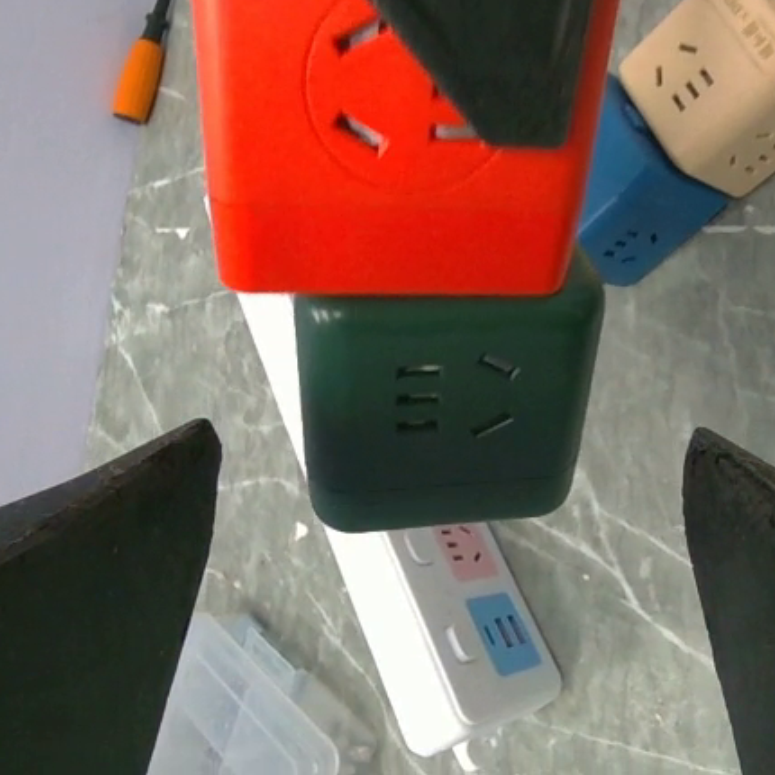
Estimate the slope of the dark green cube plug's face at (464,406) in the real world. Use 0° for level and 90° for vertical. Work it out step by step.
Normal (right, down, forward): [0.06, 0.58, -0.81]
Up: [-0.69, -0.09, -0.72]
Result: 61 deg
